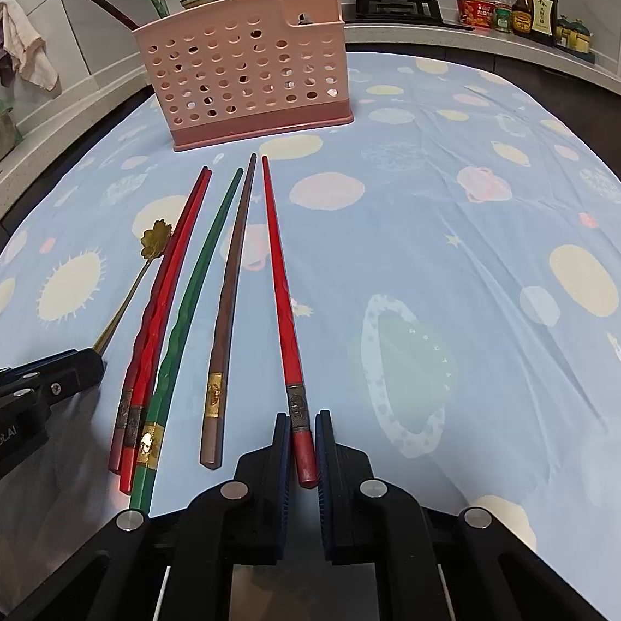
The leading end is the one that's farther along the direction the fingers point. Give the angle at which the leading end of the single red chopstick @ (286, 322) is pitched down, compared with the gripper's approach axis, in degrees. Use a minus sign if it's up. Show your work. Ends: upper (264, 156); lower (310, 489)
Axis, lower to upper (right, down, forward): x=-0.15, y=-0.78, z=0.61
Fingers: x=-0.02, y=-0.17, z=0.99
Result: -42
